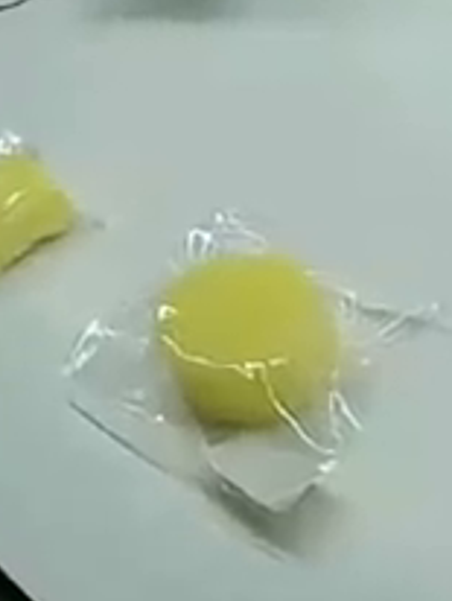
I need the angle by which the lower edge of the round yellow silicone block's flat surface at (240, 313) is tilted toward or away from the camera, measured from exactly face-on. 40° toward the camera.
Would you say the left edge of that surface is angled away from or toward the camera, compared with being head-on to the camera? Away from the camera.
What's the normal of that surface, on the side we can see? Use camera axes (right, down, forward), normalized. [-0.31, -0.63, -0.71]
